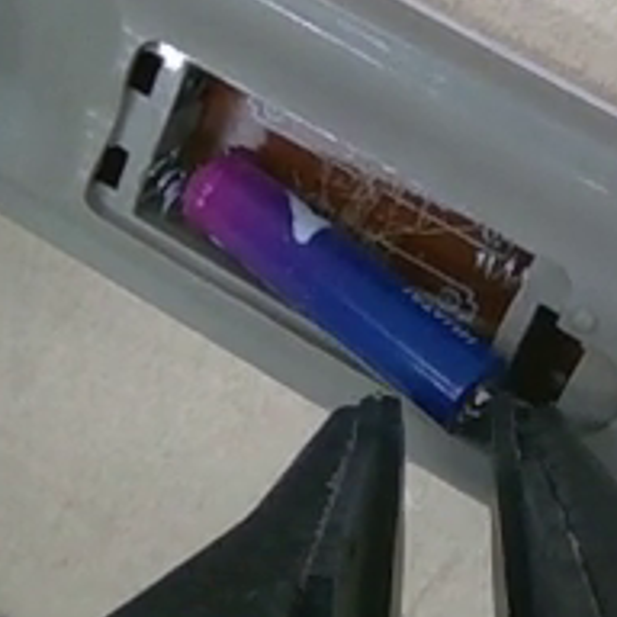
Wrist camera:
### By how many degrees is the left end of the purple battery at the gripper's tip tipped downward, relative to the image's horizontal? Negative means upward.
-39

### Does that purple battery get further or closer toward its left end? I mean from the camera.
further

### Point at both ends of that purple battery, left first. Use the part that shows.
(x=193, y=172) and (x=478, y=401)

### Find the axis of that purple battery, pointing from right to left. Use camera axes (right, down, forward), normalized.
(-0.74, -0.61, 0.28)

